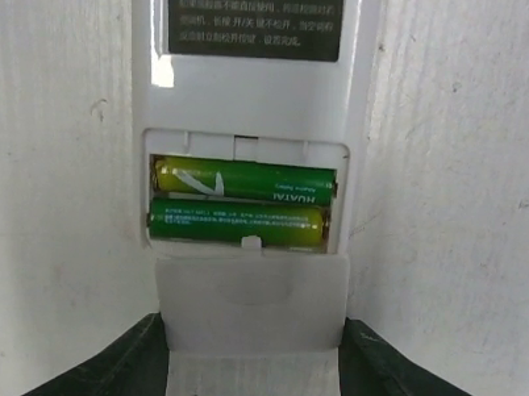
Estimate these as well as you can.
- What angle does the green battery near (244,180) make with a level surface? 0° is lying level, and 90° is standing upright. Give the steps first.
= Ends: left (151,171); right (336,190)
Axis, right to left (right, down, forward): [-0.99, -0.10, 0.02]
Up: [-0.04, 0.18, -0.98]
Result: 0°.
